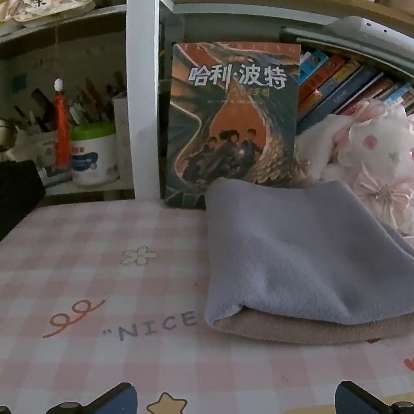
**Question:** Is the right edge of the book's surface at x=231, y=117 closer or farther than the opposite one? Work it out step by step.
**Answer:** Normal (right, down, forward): (-0.25, 0.13, -0.96)
Result: closer

